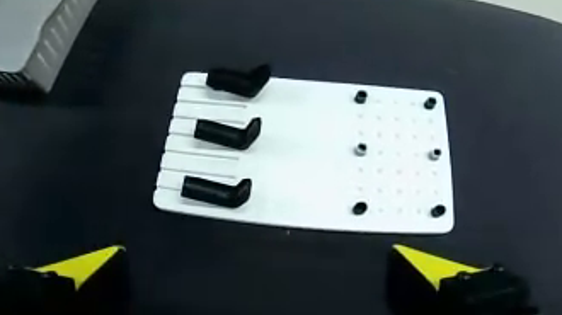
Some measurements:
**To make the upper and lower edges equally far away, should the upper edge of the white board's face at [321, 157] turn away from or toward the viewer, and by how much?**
Turn it 21 degrees toward the viewer

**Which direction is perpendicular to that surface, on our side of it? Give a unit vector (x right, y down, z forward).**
(-0.01, -0.36, -0.93)

